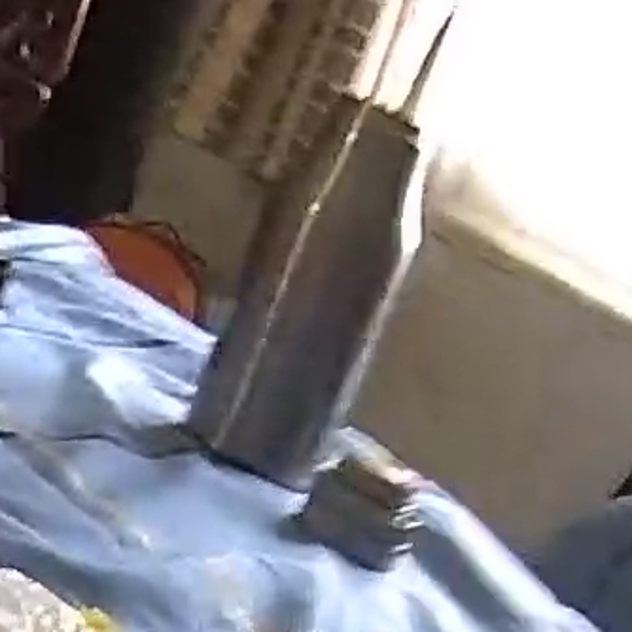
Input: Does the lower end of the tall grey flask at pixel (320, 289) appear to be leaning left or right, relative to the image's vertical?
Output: left
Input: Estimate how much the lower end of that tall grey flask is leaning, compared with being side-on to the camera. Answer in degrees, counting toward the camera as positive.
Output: 2
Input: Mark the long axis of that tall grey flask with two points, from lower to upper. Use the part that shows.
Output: (239, 468) and (395, 111)
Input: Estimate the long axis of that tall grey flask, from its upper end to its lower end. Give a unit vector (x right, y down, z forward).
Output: (-0.43, 0.90, -0.01)
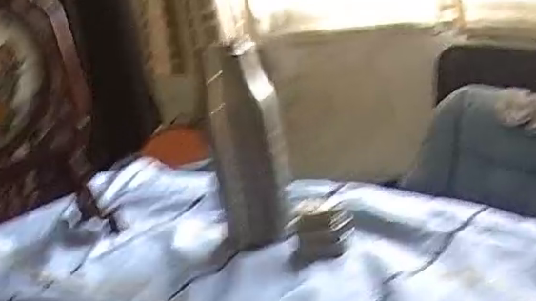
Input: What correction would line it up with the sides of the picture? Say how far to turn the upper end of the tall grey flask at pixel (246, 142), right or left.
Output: turn it 9° right
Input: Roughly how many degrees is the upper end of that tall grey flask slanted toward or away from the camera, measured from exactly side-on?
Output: 4° toward the camera
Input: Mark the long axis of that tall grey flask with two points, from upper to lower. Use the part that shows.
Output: (229, 39) and (261, 246)
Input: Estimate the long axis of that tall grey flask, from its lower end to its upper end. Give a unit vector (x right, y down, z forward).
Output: (-0.13, -0.99, -0.08)
